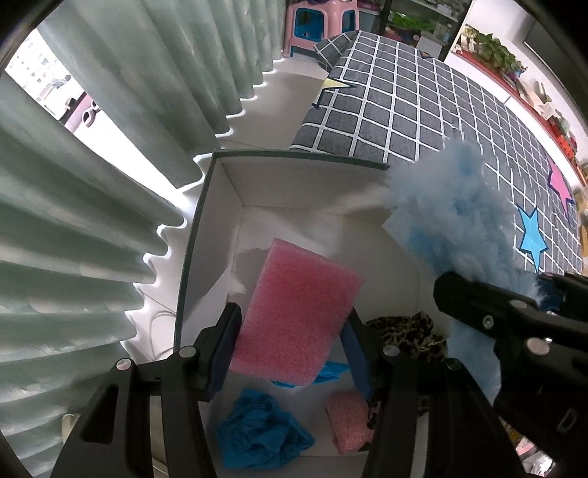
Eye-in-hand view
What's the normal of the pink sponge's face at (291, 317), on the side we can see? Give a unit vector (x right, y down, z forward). [0.08, -0.01, -1.00]
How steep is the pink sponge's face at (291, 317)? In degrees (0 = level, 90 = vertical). 14 degrees
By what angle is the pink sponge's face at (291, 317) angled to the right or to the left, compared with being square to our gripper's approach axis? 3 degrees to the right
